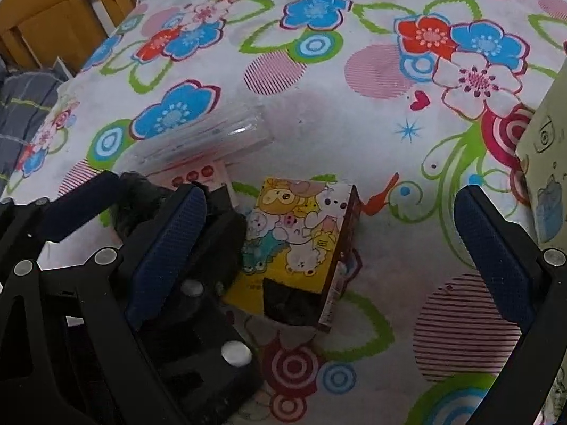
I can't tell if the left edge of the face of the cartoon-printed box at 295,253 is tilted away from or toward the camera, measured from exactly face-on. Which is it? away
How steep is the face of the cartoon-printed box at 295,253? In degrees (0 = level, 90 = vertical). 2°
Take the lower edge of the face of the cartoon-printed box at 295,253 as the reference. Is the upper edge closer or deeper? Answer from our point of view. deeper
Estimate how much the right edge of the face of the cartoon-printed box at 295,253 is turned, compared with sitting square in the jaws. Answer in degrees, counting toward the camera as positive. 9
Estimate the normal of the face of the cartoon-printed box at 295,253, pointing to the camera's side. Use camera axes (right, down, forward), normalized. (-0.26, -0.39, -0.88)
